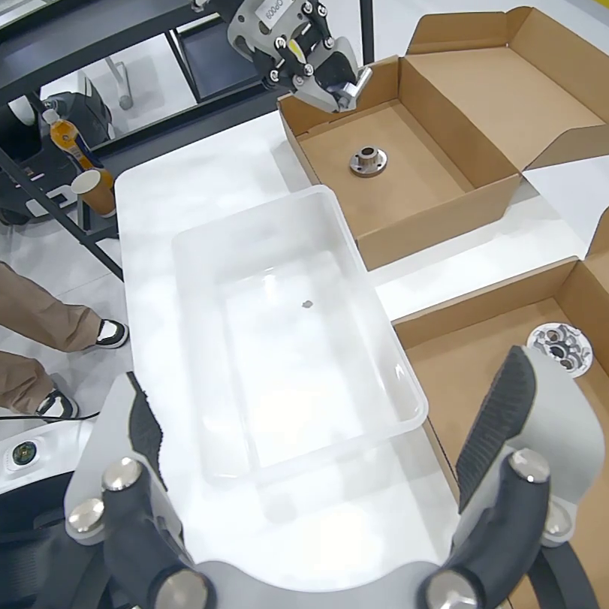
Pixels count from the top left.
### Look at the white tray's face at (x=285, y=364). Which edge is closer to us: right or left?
Right.

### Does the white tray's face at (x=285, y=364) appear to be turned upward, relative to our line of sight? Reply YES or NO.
YES

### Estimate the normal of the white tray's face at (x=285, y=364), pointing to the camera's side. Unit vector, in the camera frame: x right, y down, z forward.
[-0.20, -0.48, -0.86]

